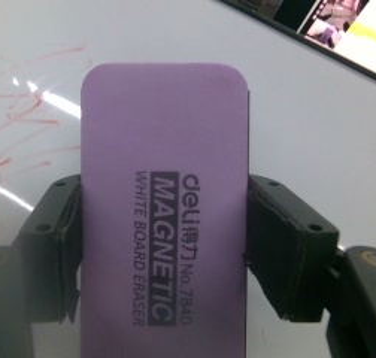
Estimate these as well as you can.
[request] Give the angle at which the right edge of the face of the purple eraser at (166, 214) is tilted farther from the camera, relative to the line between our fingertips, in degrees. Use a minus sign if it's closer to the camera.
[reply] -1
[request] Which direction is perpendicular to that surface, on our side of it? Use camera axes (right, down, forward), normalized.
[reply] x=0.16, y=-0.05, z=-0.99
